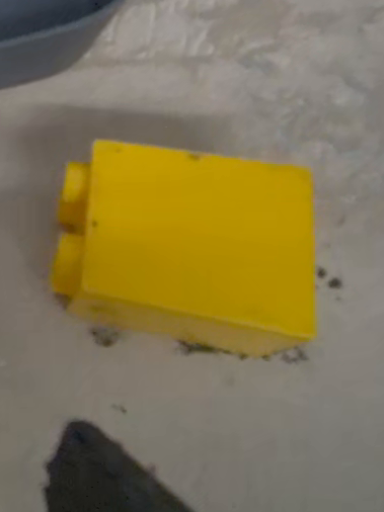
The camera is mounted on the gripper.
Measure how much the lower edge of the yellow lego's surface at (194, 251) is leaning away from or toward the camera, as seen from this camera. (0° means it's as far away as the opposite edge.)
13° toward the camera
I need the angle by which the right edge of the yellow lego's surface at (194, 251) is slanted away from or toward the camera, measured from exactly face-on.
14° away from the camera
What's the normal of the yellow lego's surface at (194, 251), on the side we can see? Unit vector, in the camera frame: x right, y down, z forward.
x=0.23, y=-0.21, z=-0.95
